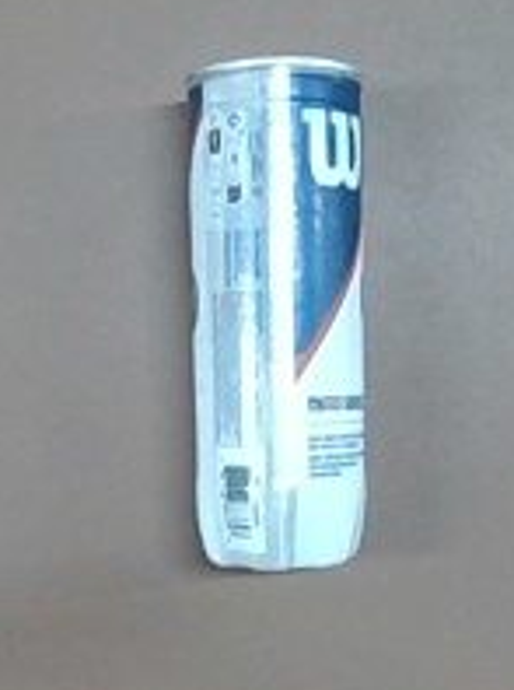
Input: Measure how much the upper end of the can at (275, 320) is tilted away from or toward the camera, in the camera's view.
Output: away by 4 degrees
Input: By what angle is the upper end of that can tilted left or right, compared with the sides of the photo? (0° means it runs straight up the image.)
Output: left by 1 degree
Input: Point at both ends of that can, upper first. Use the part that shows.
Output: (270, 57) and (281, 568)
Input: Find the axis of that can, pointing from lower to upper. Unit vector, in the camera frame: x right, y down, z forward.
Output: [-0.02, -1.00, 0.04]
